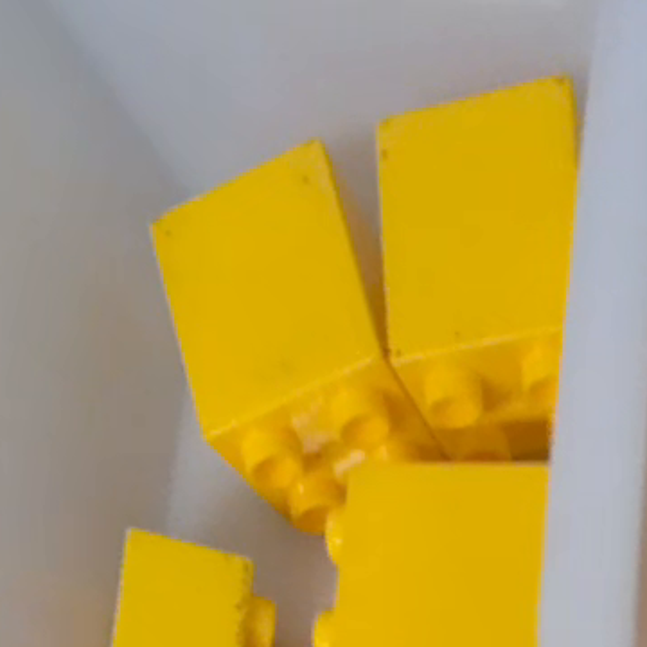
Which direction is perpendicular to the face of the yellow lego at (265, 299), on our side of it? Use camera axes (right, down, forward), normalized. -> [-0.40, -0.50, -0.77]
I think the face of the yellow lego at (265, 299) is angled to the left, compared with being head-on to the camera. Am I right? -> Yes
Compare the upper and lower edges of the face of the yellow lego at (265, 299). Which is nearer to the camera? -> Lower
